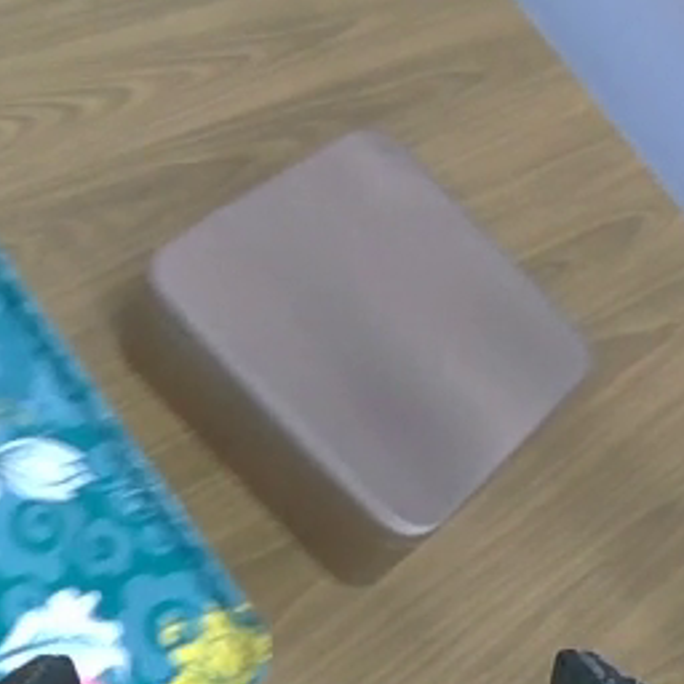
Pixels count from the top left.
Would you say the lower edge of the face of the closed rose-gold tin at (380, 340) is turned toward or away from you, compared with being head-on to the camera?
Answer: toward
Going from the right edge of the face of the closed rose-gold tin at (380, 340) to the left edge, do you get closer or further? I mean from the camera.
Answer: closer
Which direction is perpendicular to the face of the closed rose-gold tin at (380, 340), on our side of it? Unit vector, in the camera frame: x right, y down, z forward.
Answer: [0.38, -0.54, -0.75]
